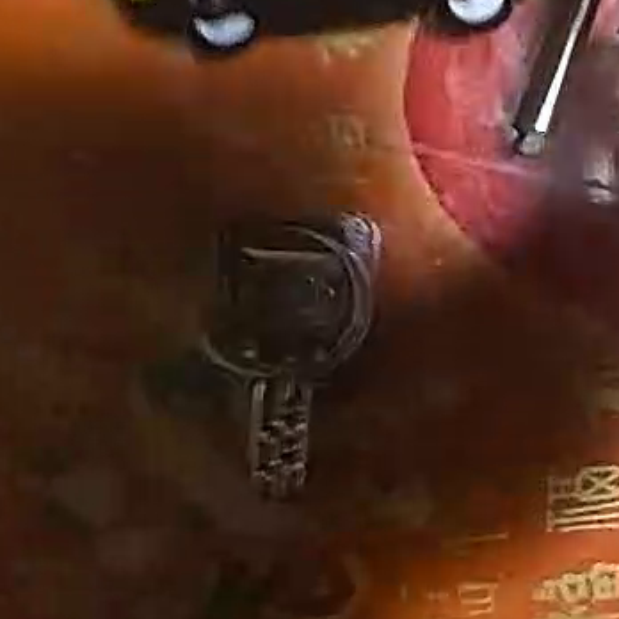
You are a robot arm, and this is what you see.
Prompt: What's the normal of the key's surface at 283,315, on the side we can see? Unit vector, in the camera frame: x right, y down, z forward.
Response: x=-0.17, y=0.14, z=-0.98

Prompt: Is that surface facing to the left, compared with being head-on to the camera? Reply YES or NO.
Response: YES

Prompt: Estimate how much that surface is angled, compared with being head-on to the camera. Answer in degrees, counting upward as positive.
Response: -9

